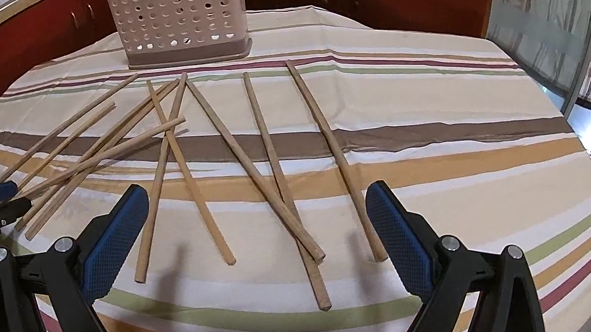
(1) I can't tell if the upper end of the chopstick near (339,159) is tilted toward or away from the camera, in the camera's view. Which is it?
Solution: away from the camera
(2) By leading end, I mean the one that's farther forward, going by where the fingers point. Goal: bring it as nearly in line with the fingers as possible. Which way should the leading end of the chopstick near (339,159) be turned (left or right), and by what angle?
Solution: turn it 8 degrees right
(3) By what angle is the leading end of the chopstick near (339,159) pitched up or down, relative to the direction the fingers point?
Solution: 23 degrees up
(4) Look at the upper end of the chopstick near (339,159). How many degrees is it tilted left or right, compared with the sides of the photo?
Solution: 25 degrees left
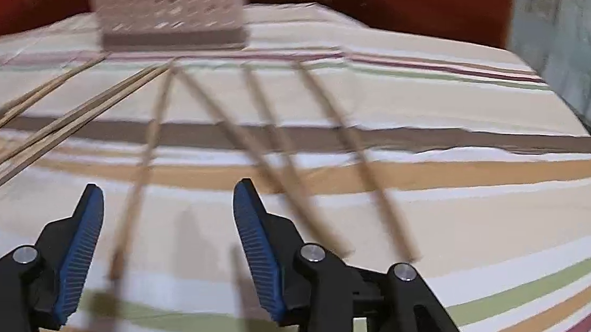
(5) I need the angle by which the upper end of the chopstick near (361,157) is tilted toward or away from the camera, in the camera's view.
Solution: 49 degrees away from the camera
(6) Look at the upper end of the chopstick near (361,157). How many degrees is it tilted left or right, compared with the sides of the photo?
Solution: 30 degrees left
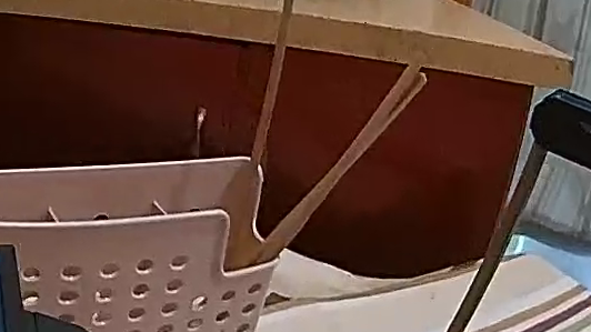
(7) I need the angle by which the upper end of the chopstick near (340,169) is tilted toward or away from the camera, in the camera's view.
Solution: 4 degrees toward the camera
